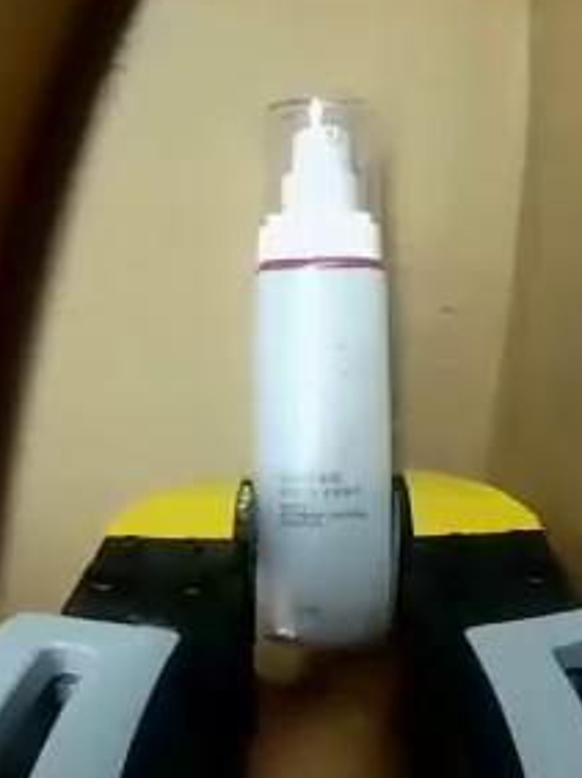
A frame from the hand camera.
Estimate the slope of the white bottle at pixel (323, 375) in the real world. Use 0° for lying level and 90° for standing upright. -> 10°.
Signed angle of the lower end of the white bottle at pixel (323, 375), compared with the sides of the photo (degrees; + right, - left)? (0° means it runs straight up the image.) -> 1
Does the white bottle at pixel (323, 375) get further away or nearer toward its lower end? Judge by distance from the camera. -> Nearer.
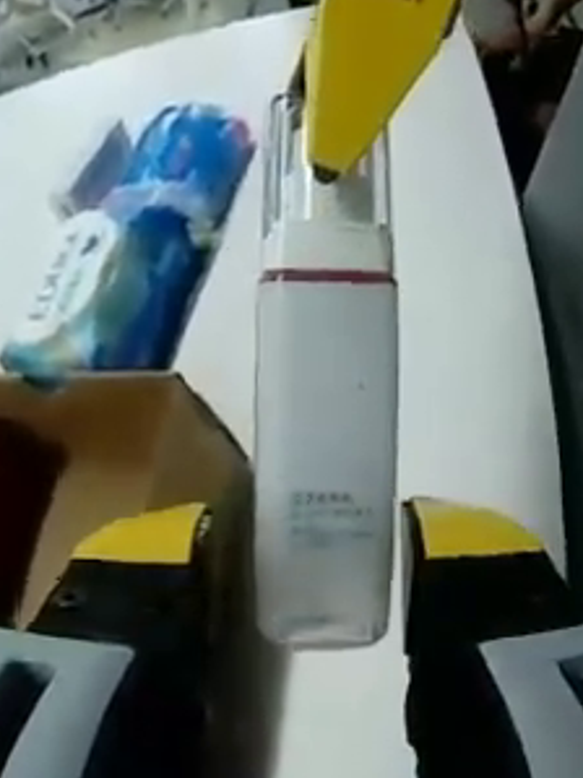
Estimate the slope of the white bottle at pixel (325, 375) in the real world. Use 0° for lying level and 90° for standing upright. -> 34°.
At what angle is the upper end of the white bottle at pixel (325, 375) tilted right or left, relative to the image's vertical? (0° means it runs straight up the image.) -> 0°.
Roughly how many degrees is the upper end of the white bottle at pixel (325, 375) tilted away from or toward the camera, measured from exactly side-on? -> Toward the camera by 1°.
